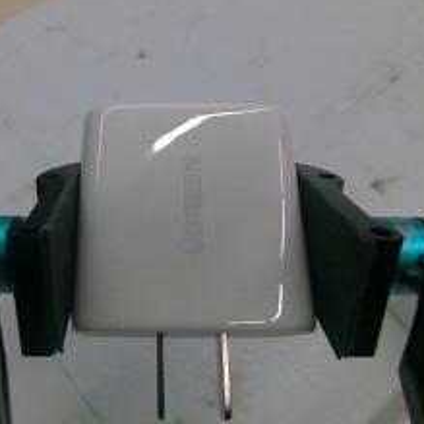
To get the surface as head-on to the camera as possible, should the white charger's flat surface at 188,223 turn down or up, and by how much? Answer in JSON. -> {"turn": "down", "degrees": 15}
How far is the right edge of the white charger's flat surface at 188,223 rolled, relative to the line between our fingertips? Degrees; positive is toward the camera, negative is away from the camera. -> 3
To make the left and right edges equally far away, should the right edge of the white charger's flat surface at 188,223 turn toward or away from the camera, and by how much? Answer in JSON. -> {"turn": "toward", "degrees": 3}
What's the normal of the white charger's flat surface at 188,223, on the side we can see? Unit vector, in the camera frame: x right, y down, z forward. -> x=0.10, y=-0.28, z=-0.96
